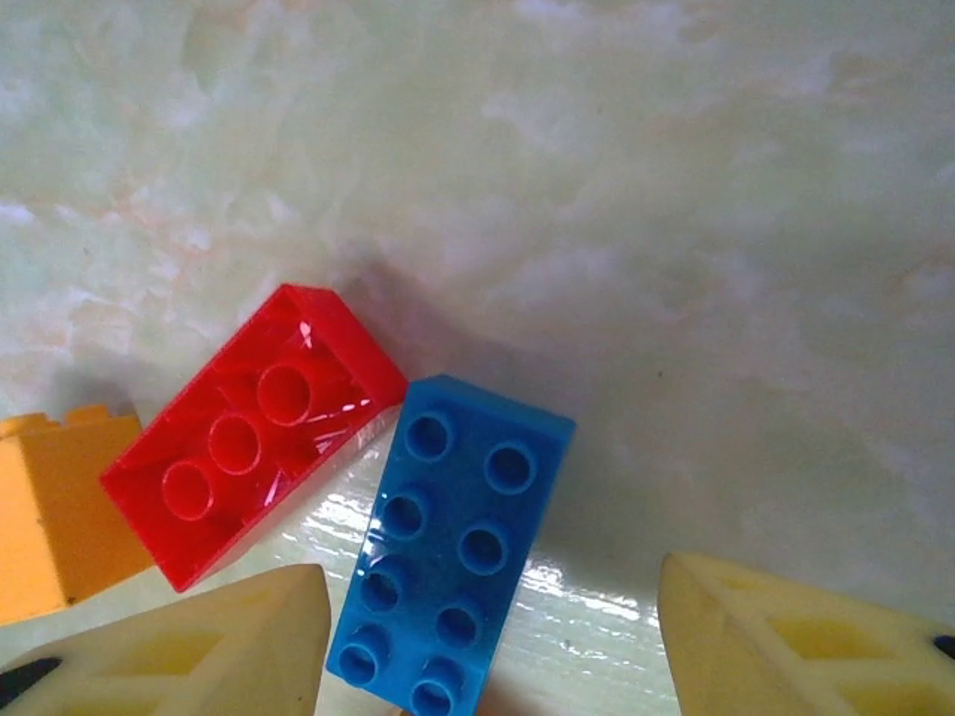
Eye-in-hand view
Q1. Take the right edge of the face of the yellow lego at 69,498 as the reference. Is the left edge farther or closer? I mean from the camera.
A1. closer

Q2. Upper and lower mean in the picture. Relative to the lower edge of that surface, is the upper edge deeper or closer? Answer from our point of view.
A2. deeper

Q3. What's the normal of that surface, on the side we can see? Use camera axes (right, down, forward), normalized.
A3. x=0.90, y=-0.28, z=-0.33

